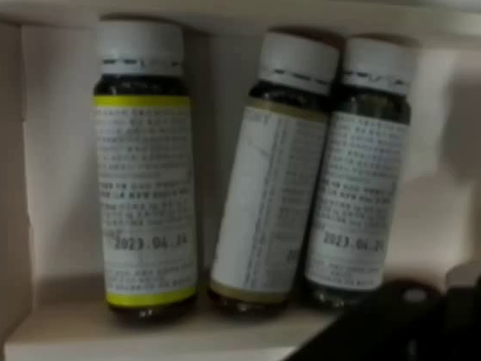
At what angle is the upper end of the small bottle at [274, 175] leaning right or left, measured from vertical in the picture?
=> Right by 11 degrees
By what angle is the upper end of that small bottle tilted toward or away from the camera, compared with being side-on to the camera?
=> Toward by 5 degrees
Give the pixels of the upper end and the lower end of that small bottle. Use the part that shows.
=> [300, 37] and [247, 315]
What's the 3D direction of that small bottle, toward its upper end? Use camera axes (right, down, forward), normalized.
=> [0.18, -0.98, -0.10]
